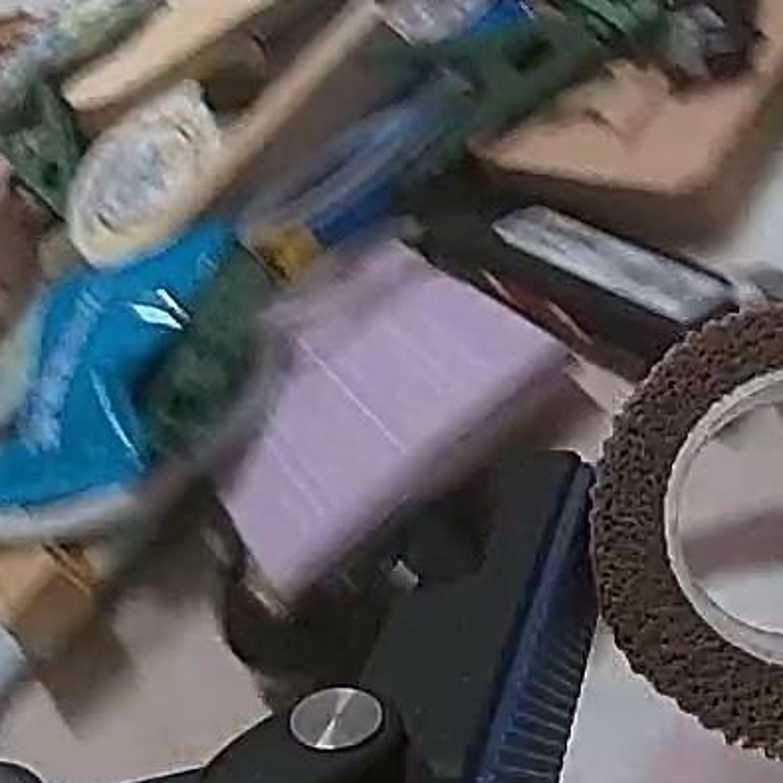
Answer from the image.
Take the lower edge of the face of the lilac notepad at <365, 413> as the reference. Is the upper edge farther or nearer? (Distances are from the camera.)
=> farther
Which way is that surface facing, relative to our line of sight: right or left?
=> left
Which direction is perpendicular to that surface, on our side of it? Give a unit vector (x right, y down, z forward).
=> (-0.54, -0.71, -0.45)
